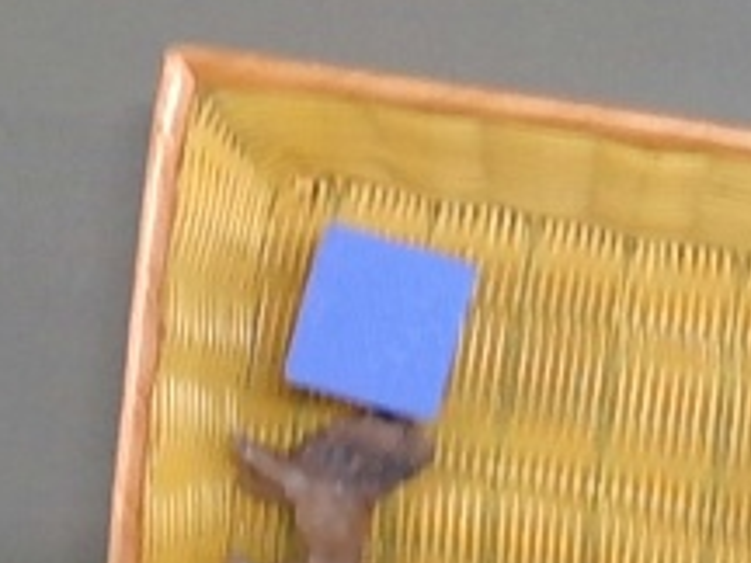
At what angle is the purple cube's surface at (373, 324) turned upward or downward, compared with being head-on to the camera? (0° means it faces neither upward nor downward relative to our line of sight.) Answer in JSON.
{"direction": "up", "degrees": 2}
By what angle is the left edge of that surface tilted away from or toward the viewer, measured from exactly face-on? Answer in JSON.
{"direction": "away", "degrees": 7}
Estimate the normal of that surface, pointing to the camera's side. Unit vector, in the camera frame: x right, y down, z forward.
x=-0.13, y=-0.07, z=-0.99
